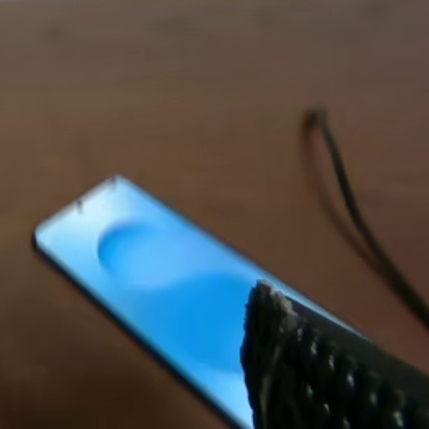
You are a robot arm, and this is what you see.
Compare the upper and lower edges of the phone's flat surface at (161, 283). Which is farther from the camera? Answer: Upper
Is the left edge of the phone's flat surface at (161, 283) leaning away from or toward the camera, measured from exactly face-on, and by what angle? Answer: 7 degrees toward
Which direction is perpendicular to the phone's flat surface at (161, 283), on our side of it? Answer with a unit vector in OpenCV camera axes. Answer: (0.15, -0.69, -0.70)
